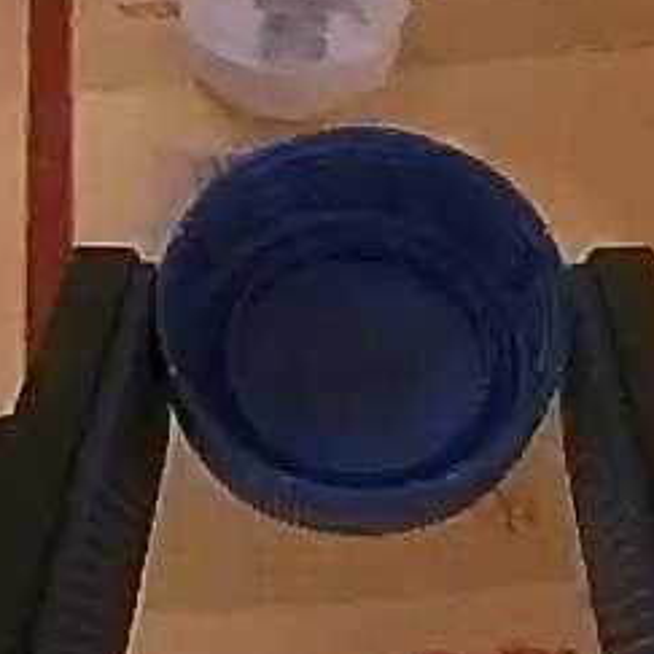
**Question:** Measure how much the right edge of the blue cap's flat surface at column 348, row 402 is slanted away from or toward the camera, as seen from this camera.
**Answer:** Toward the camera by 1 degree.

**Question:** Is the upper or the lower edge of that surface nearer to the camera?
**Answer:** The lower edge.

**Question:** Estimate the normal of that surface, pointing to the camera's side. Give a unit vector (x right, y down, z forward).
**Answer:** (-0.03, -0.34, -0.94)

